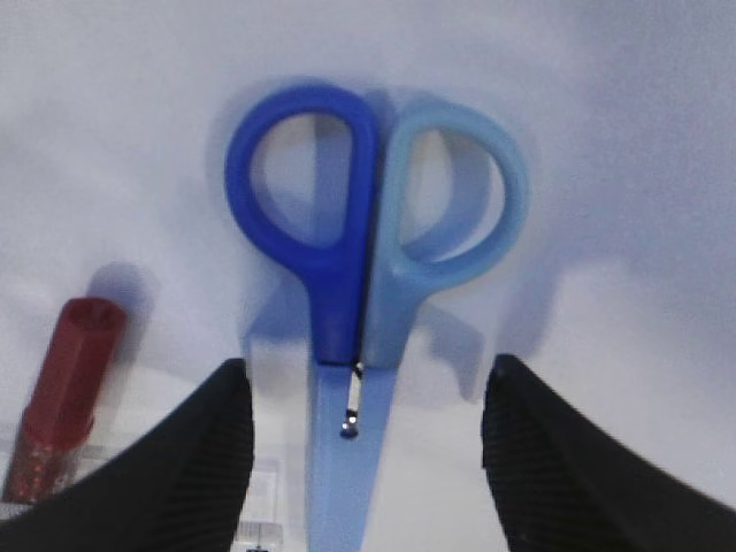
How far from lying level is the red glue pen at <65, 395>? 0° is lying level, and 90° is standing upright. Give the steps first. Ends: upper <100, 298>; lower <28, 504>
Axis, lower to upper (right, down, forward): [0.45, -0.79, -0.42]
Up: [0.00, 0.52, -0.86]
Result: 3°
